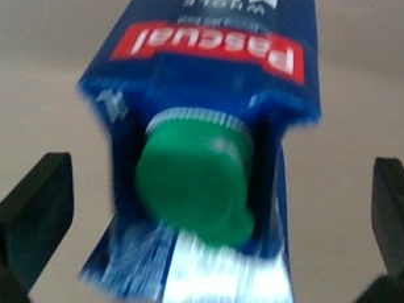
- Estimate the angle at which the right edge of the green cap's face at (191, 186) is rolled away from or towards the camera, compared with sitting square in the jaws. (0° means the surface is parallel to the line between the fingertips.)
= 7° towards the camera
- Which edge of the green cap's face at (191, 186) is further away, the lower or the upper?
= the lower edge
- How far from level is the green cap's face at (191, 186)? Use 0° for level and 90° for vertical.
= 8°
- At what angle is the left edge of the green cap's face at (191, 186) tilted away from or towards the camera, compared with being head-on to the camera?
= 16° away from the camera
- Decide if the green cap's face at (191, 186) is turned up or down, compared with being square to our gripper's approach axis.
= down
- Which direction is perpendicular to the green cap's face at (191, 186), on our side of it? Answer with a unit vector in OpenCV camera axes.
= [-0.22, 0.53, -0.82]
